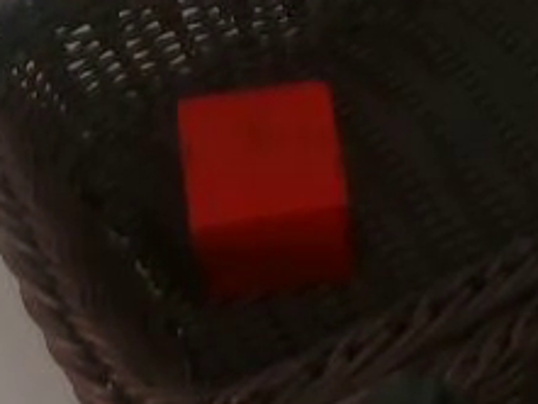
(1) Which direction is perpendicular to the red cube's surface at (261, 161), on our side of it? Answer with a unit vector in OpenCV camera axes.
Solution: x=-0.09, y=-0.51, z=-0.85
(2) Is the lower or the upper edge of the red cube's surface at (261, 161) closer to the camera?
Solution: Lower.
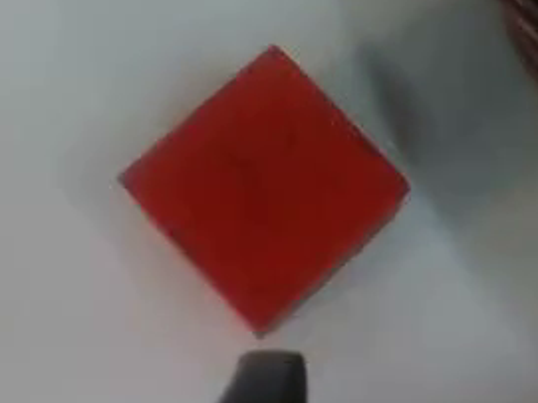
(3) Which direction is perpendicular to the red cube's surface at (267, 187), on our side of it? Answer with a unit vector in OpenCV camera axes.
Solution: x=-0.04, y=-0.20, z=-0.98
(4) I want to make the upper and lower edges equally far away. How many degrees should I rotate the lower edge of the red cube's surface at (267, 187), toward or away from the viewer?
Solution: Turn it 12 deg away from the viewer.
